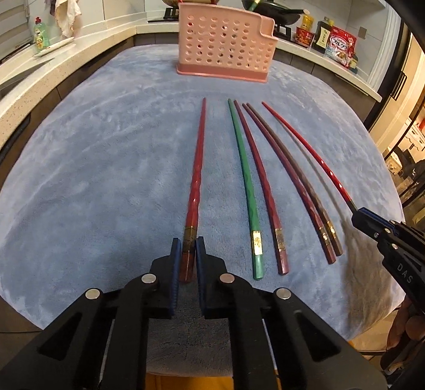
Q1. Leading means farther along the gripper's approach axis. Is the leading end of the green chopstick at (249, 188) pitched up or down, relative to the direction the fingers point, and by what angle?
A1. up by 44 deg

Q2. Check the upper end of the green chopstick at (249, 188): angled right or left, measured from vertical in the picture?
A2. left

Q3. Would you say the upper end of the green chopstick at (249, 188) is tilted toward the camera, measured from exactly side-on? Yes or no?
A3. no

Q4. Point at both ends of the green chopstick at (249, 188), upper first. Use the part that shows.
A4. (229, 98) and (258, 279)

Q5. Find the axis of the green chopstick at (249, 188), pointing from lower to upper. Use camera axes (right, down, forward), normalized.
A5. x=-0.04, y=-0.86, z=0.51

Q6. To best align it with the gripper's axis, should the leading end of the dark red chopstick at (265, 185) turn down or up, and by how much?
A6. turn it down by 44 deg

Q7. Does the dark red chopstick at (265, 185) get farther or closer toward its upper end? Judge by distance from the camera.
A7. farther

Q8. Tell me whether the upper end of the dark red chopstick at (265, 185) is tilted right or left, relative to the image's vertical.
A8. left

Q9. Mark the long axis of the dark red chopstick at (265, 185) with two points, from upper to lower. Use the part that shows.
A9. (234, 100) and (284, 274)

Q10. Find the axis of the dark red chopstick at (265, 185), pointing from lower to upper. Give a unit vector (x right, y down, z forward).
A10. x=-0.10, y=-0.86, z=0.50

